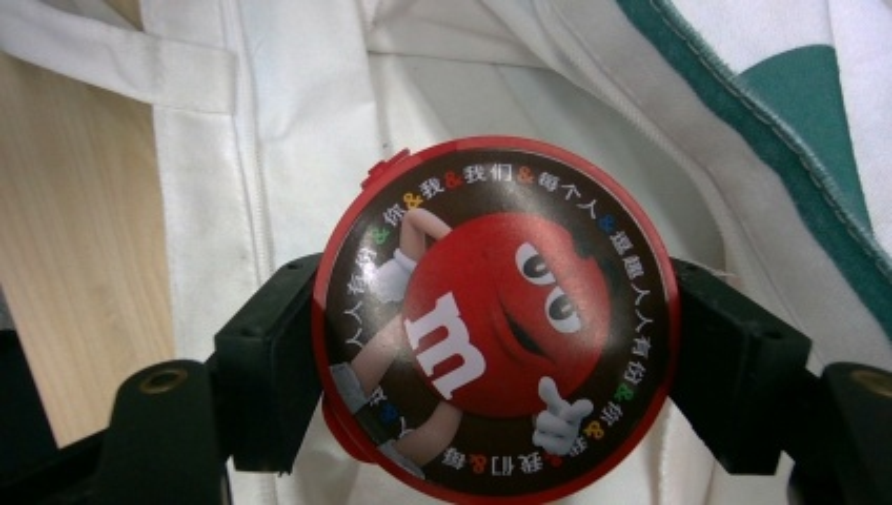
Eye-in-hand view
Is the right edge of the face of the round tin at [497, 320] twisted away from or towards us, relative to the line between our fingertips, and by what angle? 0 deg
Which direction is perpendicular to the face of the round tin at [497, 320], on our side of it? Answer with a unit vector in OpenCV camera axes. (0.00, 0.03, -1.00)
